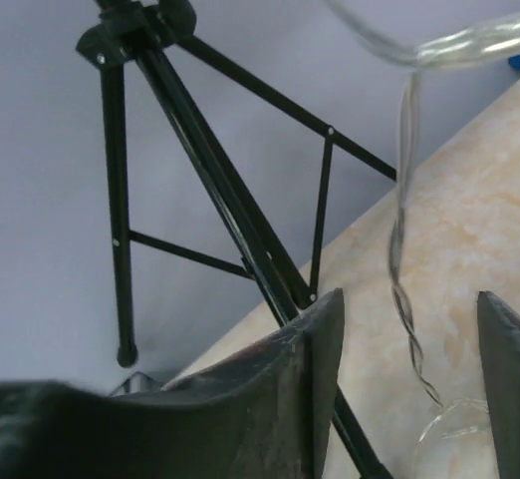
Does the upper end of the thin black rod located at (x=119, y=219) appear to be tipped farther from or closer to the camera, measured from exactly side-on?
closer
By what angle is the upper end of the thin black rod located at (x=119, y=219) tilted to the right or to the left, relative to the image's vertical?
left by 3°
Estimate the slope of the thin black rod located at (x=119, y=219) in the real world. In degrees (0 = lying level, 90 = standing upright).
44°
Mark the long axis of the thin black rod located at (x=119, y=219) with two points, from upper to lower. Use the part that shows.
(x=111, y=64) and (x=128, y=367)
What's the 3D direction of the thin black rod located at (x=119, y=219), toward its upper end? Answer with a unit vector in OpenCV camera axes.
x=0.12, y=-0.80, z=-0.59
